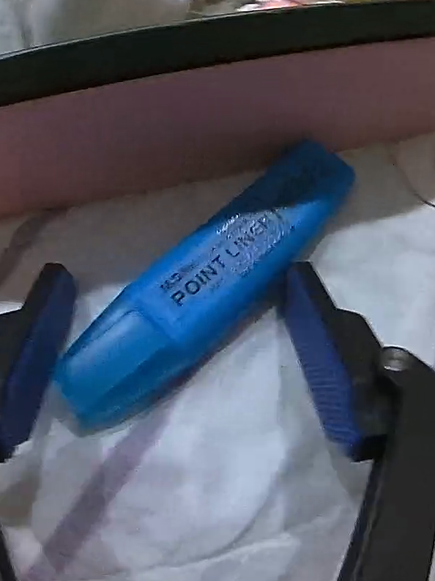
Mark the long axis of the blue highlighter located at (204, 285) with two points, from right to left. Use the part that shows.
(332, 149) and (68, 410)
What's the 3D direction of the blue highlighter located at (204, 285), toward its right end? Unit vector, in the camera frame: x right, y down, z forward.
(0.67, -0.69, 0.29)
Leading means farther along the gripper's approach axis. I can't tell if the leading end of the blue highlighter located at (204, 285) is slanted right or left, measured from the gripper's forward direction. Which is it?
Right
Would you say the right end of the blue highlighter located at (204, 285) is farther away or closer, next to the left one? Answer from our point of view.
Farther away
